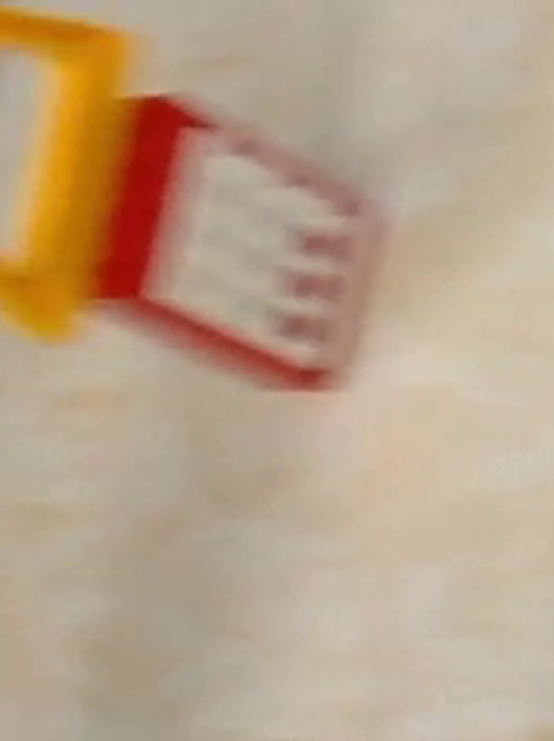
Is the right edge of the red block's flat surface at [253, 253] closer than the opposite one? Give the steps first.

Normal (right, down, forward): (0.66, 0.01, -0.75)
Result: no

